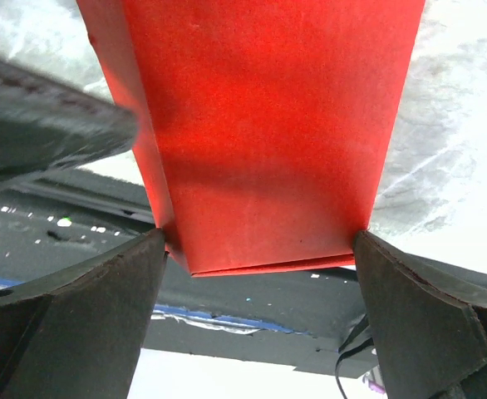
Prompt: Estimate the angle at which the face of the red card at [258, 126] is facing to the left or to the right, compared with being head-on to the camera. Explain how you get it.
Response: Normal (right, down, forward): (0.11, 0.60, -0.79)
Result: 9° to the right

